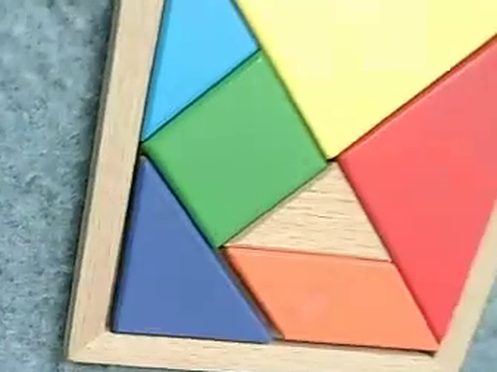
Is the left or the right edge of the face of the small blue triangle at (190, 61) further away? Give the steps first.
Normal (right, down, forward): (0.34, 0.14, -0.93)
Result: The right edge

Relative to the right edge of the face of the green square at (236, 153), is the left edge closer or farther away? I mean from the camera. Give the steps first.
Normal (right, down, forward): (0.37, 0.16, -0.91)
Result: Closer

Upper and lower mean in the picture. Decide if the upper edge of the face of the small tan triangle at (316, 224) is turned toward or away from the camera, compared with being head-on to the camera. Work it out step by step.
Normal (right, down, forward): (0.37, 0.16, -0.91)
Result: Toward the camera

